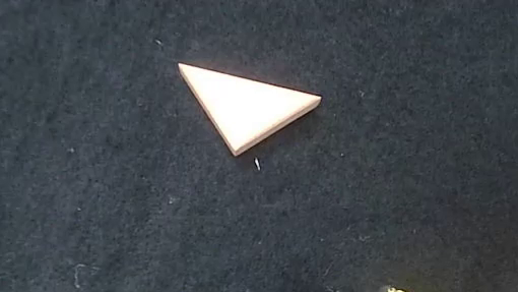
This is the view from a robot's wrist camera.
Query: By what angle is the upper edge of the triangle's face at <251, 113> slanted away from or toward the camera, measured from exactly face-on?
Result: 22 degrees away.
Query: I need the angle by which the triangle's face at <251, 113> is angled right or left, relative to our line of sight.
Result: 2 degrees right.
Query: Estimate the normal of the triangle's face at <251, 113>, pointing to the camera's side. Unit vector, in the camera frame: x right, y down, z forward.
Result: (0.04, -0.32, -0.95)
